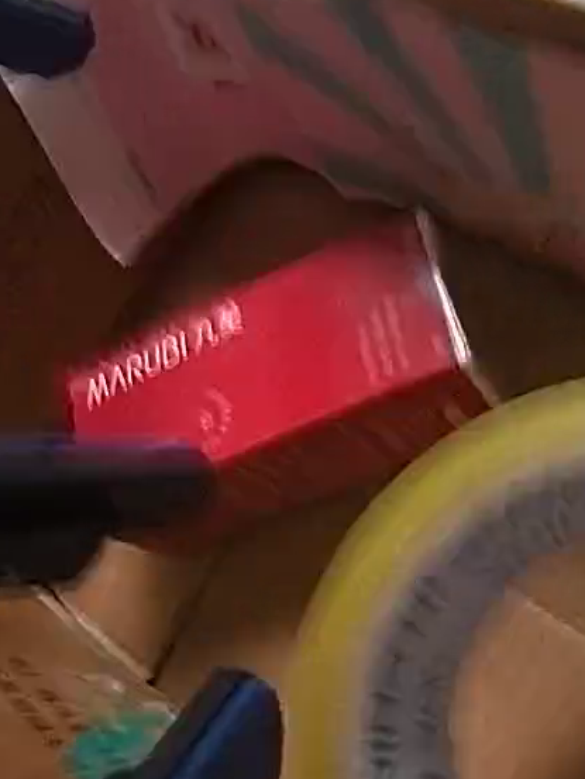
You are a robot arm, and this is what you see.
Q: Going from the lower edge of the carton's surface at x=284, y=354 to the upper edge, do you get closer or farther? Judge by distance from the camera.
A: farther
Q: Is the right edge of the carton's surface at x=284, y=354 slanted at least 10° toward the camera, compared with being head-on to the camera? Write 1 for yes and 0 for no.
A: 1
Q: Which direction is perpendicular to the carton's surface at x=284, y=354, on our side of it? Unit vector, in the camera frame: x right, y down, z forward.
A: [-0.48, -0.31, -0.82]
